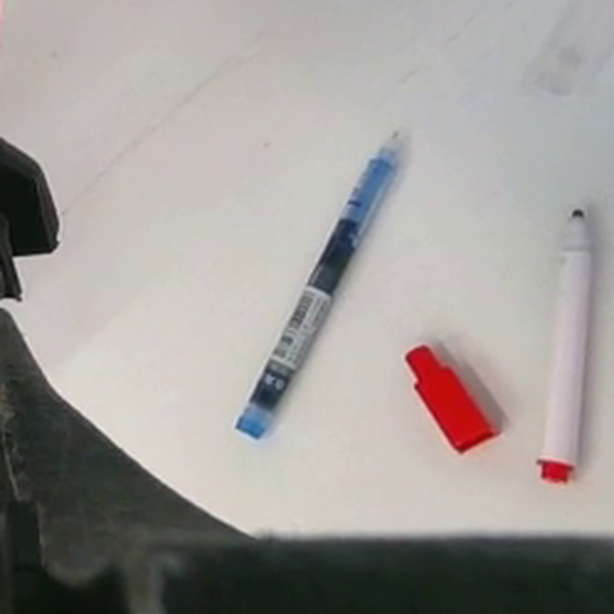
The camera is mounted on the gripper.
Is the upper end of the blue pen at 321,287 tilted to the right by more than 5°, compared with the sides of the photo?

Yes.

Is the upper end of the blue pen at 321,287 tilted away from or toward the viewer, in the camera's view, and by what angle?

11° away from the viewer.

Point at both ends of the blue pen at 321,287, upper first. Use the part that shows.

395,134 and 248,435

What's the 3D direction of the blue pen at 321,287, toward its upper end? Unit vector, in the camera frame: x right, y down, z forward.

(0.43, -0.89, 0.16)

